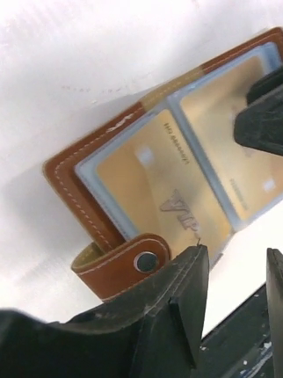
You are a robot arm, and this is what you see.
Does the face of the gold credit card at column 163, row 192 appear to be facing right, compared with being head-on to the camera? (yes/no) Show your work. Normal (right, down, forward): x=0.61, y=-0.04, z=-0.79
Result: yes
